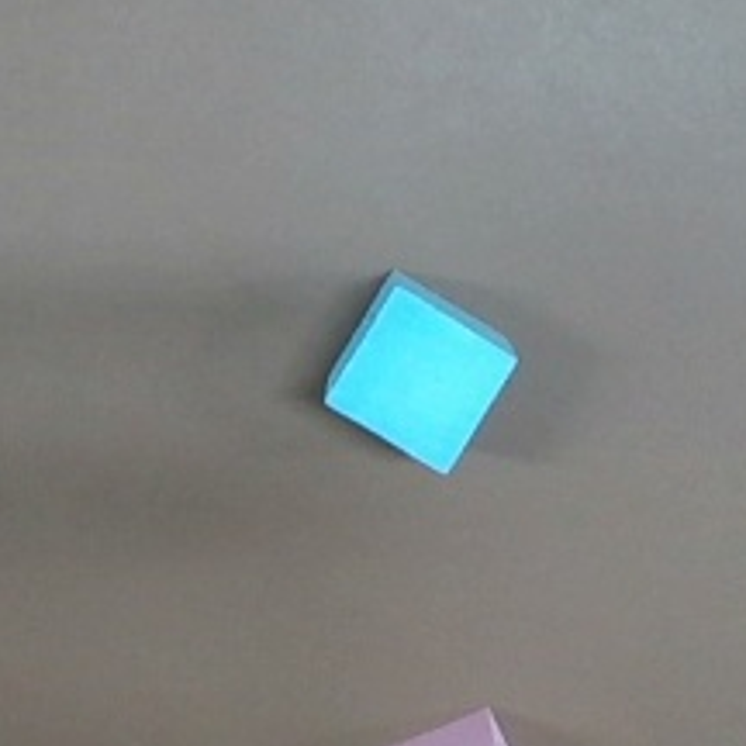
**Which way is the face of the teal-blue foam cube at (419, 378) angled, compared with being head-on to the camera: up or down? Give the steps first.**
Normal (right, down, forward): x=0.00, y=0.18, z=-0.98
Result: down

